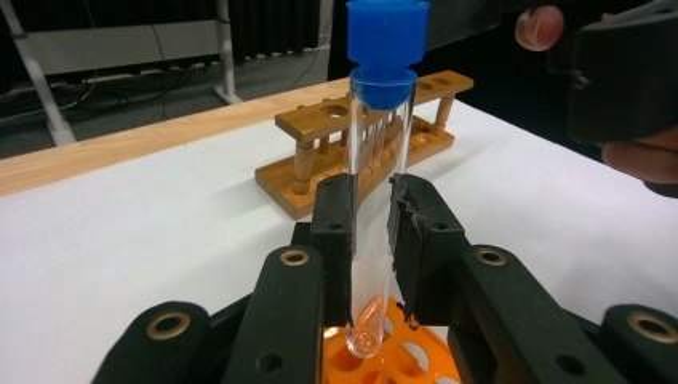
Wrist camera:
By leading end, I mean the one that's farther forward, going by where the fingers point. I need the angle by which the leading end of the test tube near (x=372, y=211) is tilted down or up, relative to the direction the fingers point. 74° down
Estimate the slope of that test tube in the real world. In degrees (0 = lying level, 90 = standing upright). 81°
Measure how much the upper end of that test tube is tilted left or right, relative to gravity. 9° left
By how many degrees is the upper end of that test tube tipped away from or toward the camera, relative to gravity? 3° away from the camera
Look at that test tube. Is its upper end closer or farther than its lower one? Closer
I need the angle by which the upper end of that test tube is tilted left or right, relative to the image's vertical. 2° right
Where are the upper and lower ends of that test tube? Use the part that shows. (x=377, y=69) and (x=367, y=357)
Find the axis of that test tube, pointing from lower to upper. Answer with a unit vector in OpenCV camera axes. [-0.03, -0.83, -0.55]
